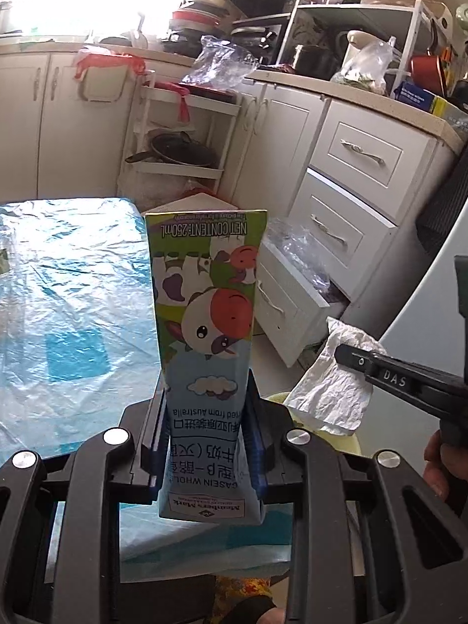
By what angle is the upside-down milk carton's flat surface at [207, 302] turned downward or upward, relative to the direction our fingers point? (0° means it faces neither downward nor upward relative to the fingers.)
up by 2 deg
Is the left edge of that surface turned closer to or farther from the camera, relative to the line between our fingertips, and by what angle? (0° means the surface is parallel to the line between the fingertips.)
farther by 5 deg
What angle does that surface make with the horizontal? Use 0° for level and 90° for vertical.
67 deg
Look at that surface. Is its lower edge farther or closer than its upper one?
farther
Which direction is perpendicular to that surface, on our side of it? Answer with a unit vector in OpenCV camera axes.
(0.03, 0.27, -0.96)
